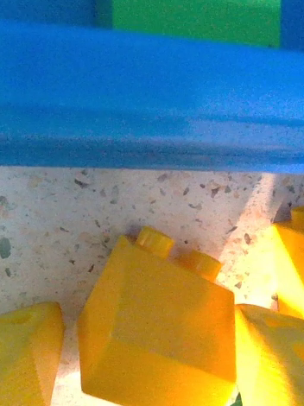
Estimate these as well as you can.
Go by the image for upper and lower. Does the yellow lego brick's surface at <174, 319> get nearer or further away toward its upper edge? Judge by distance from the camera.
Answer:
Further away
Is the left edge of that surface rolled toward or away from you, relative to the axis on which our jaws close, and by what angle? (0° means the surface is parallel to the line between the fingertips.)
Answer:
Toward by 25 degrees
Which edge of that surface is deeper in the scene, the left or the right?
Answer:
Right
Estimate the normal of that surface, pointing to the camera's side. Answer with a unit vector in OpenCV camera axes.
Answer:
x=0.44, y=-0.47, z=-0.77
